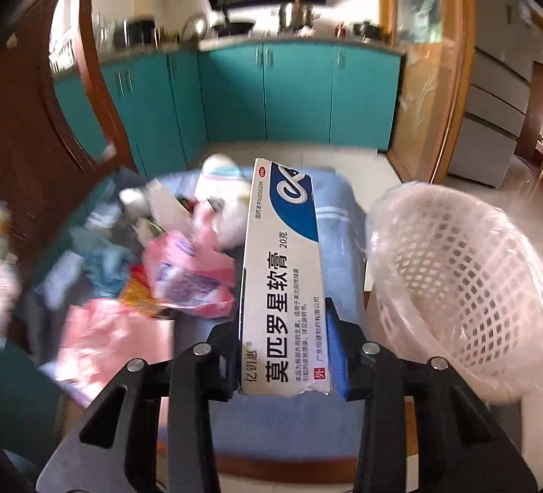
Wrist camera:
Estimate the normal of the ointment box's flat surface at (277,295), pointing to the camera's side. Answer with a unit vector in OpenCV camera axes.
(0.31, -0.48, -0.82)
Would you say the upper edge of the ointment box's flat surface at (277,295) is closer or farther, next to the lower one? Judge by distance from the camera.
farther
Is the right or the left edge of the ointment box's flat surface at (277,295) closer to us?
left
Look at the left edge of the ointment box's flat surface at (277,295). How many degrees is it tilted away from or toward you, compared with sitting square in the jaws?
toward by 21 deg
